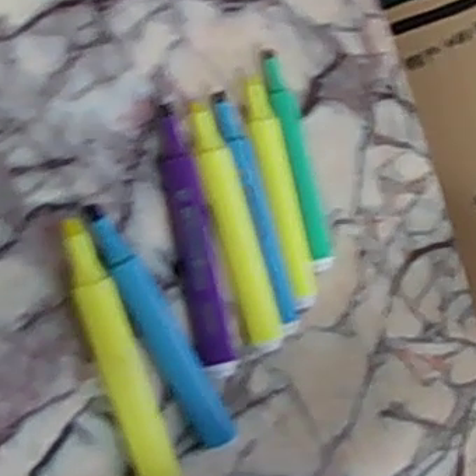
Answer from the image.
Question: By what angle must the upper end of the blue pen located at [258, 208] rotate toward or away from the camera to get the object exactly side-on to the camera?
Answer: Turn it 2 deg toward the camera.

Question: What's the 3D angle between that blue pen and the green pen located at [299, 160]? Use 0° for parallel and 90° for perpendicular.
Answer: 4 deg.

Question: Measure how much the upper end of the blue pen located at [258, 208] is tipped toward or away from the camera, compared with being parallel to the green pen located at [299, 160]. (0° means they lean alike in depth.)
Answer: 3 deg toward.

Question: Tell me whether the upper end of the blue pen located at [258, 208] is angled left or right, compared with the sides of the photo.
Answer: Left.

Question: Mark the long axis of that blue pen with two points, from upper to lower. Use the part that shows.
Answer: [222, 92] and [294, 325]

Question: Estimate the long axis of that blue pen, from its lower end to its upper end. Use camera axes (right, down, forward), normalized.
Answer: x=-0.30, y=-0.96, z=0.01

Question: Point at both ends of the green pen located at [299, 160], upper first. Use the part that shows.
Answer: [269, 51] and [328, 268]

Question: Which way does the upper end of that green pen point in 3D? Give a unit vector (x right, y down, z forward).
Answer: x=-0.25, y=-0.97, z=0.06

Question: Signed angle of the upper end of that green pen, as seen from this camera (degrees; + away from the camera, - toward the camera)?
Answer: 7

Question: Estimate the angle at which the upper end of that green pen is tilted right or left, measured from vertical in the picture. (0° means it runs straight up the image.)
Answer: 15 deg left.

